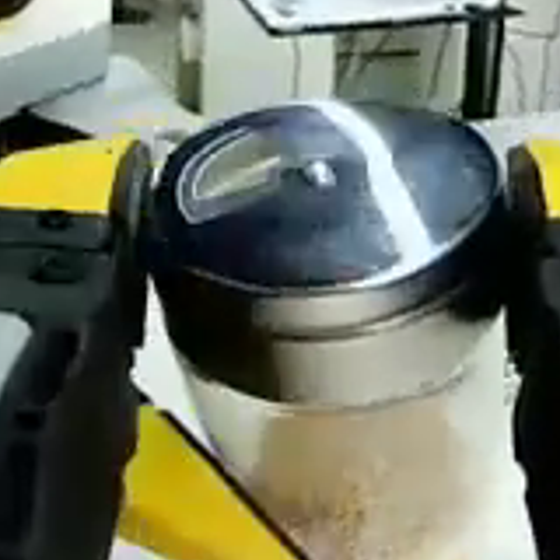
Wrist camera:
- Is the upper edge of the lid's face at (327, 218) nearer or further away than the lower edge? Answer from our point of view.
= further away
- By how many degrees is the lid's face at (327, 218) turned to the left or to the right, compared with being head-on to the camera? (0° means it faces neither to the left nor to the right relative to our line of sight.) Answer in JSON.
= {"direction": "left", "degrees": 3}
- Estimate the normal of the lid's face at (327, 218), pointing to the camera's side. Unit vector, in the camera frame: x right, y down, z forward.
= x=-0.07, y=-0.67, z=-0.74
